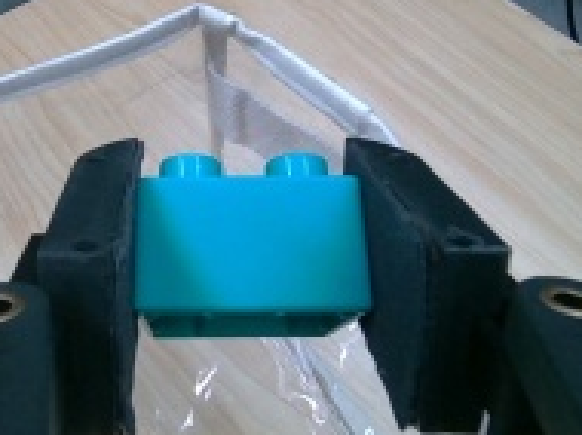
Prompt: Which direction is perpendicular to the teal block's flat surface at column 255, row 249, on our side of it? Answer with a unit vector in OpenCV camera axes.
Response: [0.18, -0.27, -0.95]

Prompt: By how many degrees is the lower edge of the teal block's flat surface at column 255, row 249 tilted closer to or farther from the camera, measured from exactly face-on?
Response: Closer to the camera by 13°

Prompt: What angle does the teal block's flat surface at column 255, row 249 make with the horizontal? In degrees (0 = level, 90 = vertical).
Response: 16°

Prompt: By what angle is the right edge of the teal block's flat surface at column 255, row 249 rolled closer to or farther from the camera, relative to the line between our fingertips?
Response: Farther from the camera by 1°

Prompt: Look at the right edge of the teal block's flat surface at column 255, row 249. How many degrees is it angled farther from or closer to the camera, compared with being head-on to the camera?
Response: Farther from the camera by 8°

